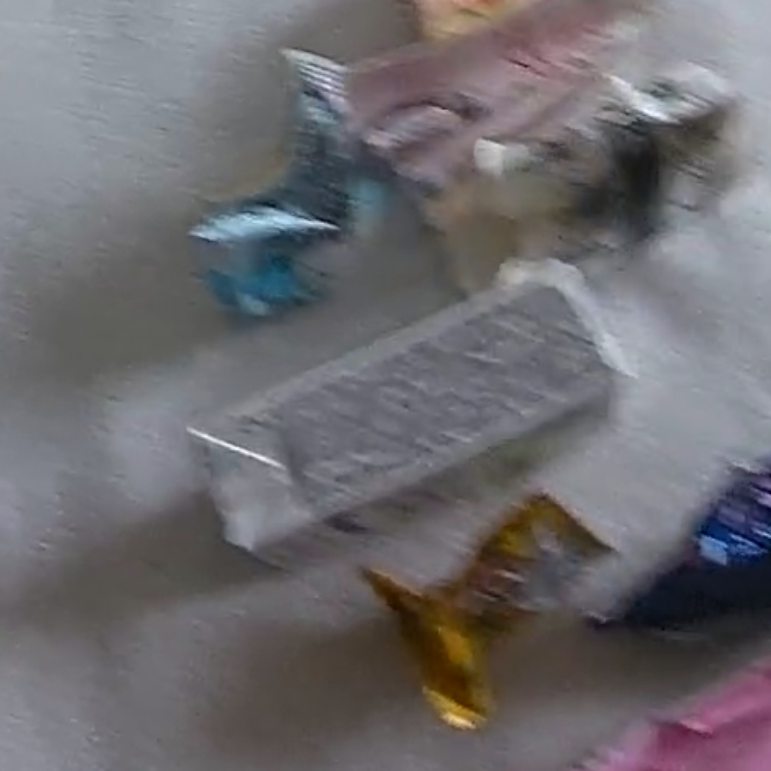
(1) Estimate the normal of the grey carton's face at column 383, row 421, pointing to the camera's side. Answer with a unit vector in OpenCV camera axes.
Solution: x=-0.15, y=-0.27, z=-0.95
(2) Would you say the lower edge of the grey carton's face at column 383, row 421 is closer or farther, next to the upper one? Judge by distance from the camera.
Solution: closer
